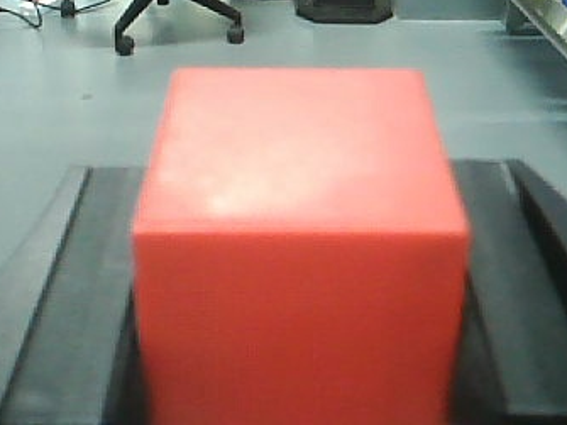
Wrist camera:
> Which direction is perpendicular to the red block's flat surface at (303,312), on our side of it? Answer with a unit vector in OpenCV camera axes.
(0.05, 0.55, -0.83)
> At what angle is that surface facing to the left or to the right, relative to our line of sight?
5° right.
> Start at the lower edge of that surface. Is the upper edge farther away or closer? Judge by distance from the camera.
Closer.
